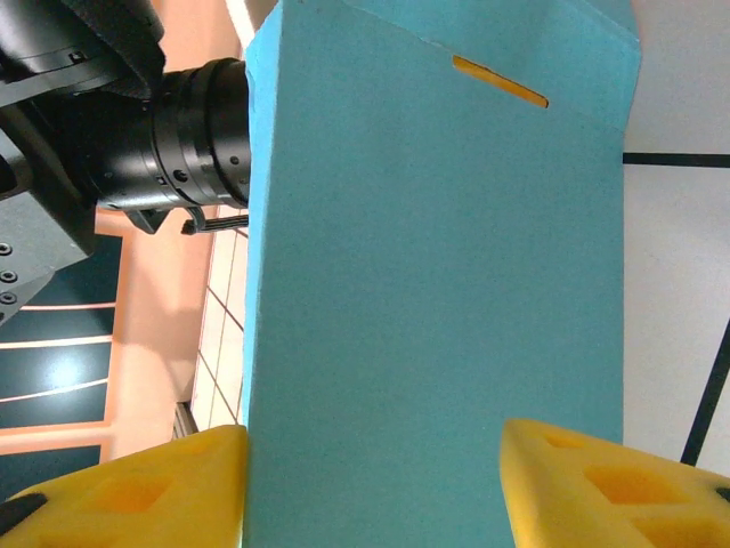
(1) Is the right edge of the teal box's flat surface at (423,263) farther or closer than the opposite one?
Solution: Farther
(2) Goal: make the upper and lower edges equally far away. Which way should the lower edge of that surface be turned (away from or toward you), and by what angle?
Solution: Turn it 5° away from me
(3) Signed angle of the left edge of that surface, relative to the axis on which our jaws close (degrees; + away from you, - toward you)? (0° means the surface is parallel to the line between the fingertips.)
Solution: -33
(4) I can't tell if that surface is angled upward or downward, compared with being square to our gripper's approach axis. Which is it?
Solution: Upward
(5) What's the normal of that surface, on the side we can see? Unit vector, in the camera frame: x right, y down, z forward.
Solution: (0.53, -0.05, -0.84)
